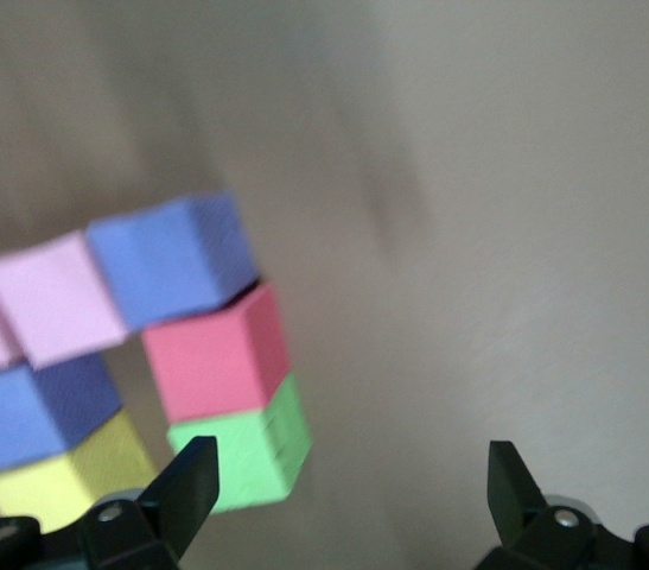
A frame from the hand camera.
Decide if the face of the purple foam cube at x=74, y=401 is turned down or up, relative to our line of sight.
Up.
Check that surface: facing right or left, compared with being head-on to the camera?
Right.
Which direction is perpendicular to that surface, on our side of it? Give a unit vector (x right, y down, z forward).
[0.94, -0.26, -0.22]
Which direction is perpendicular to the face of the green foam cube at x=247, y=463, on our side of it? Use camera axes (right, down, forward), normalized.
[-0.15, 0.24, -0.96]
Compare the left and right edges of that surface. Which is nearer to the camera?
The right edge.
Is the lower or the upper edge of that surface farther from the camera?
The lower edge.
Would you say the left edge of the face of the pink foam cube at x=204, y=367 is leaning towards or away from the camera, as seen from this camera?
Away from the camera.
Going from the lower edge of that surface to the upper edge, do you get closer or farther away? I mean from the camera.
Closer.
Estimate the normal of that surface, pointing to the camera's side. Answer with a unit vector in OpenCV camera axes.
[-0.19, 0.24, -0.95]
